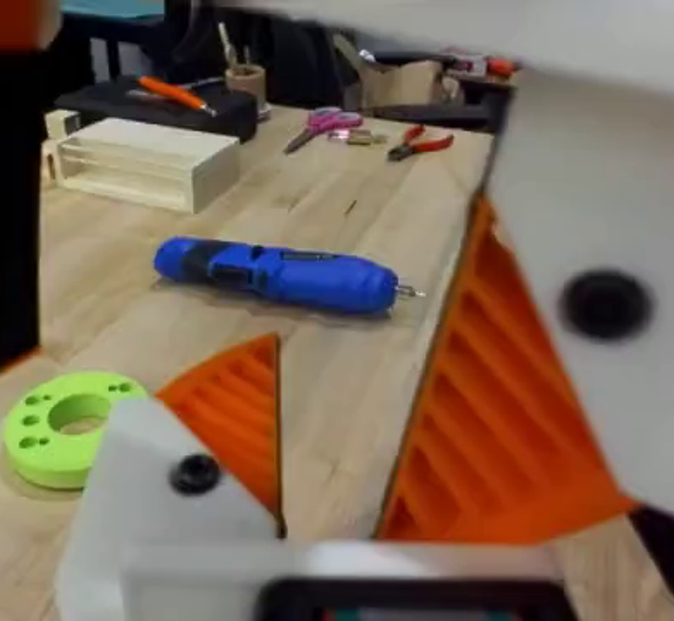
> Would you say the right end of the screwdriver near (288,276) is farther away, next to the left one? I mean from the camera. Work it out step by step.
Ends: right (422,298); left (155,254)
Axis, left to right (right, down, forward): (0.96, 0.18, -0.20)
Result: no
